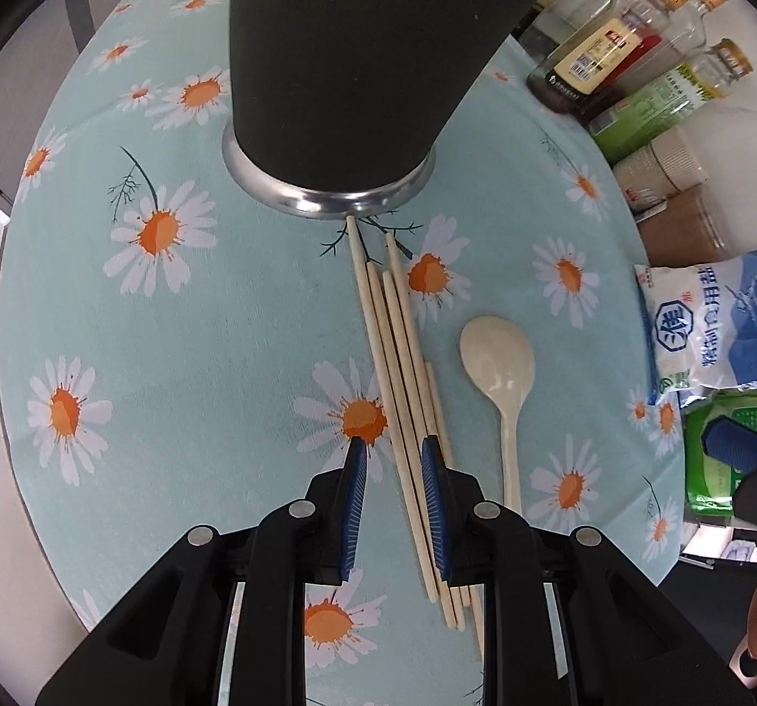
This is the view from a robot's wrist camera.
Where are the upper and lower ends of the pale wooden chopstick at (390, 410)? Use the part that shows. (349, 216) and (434, 601)
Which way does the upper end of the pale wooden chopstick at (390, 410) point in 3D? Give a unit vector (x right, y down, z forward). (-0.21, -0.97, 0.09)
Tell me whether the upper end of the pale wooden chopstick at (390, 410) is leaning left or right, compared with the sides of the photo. Left
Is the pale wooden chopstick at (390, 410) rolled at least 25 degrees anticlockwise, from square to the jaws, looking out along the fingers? No
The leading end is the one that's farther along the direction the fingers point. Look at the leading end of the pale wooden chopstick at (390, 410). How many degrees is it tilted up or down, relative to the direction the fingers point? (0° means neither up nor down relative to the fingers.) Up by 72 degrees
